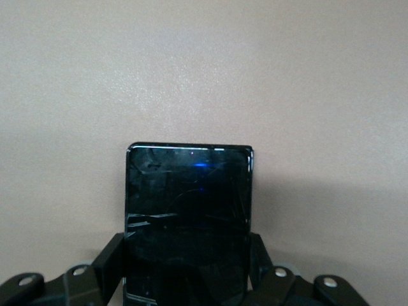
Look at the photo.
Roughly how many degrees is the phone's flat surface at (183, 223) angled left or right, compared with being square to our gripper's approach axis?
Left by 3°.
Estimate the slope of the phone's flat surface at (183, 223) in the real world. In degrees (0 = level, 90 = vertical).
3°.
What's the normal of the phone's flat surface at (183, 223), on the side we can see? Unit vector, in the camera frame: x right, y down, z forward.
(-0.05, -0.03, -1.00)
